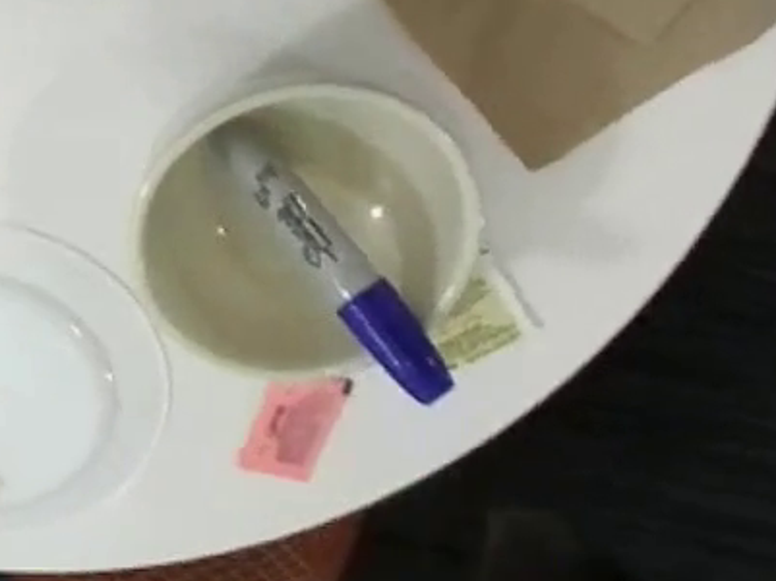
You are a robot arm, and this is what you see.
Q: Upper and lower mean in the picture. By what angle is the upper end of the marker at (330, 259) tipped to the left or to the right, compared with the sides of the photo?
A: 40 deg to the left.
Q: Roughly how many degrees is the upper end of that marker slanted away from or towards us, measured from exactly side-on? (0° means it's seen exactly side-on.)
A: 2 deg away from us.
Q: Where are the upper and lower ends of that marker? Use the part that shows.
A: (220, 128) and (444, 395)
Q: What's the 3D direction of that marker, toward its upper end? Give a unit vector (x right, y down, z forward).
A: x=-0.62, y=-0.79, z=0.00
